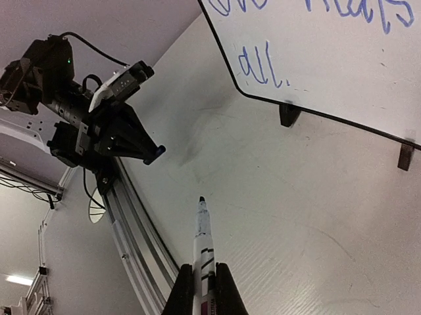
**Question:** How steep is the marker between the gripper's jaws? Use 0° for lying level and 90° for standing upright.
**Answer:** 25 deg

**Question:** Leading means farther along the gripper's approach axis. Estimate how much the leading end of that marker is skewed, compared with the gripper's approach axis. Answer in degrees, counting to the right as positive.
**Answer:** -1

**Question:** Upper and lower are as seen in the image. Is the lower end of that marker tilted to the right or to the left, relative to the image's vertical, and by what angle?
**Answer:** right by 1 deg

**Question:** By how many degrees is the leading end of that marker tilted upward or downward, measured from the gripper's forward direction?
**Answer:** up by 3 deg

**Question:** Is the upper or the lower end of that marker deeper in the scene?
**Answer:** upper

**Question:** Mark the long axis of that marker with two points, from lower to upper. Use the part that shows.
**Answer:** (204, 314) and (203, 196)

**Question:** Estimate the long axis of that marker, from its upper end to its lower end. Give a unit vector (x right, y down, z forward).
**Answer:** x=0.03, y=0.48, z=-0.87

